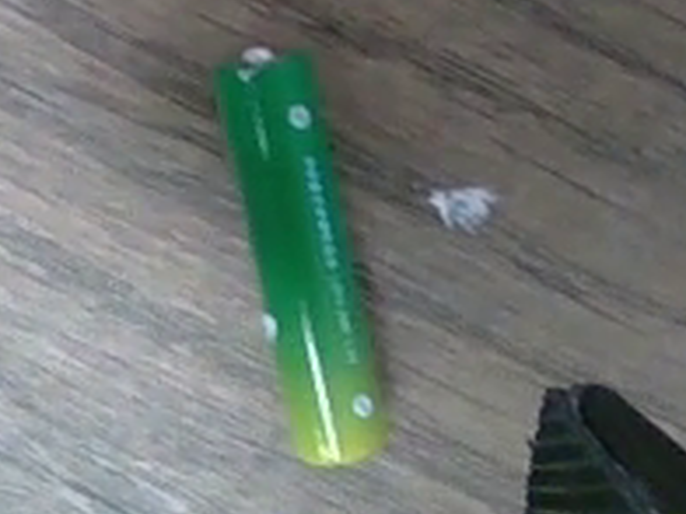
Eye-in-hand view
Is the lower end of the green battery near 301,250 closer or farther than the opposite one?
farther
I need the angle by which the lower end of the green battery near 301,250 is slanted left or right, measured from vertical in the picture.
right by 11 degrees
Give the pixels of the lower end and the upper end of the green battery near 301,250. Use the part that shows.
343,464 and 261,48
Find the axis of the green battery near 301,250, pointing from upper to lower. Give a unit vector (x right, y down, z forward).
x=0.18, y=0.95, z=0.27
